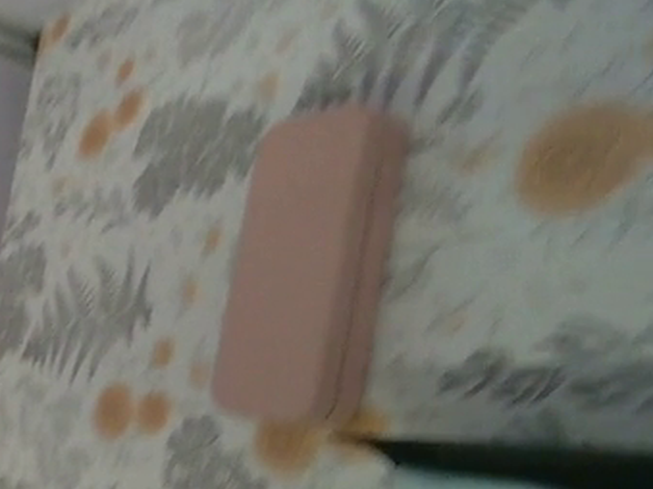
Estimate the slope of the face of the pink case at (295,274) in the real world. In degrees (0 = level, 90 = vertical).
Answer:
0°
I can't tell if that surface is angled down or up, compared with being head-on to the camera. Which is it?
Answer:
up
